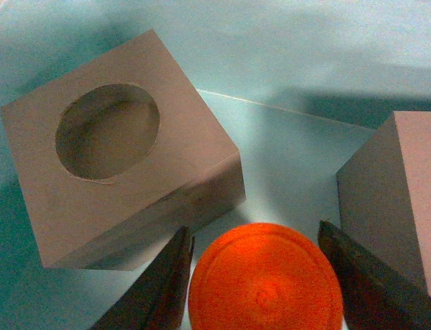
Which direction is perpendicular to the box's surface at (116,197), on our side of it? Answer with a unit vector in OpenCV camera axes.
x=-0.13, y=-0.39, z=-0.91

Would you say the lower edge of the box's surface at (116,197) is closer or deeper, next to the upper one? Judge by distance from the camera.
closer

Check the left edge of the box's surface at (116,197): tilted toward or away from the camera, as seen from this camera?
away

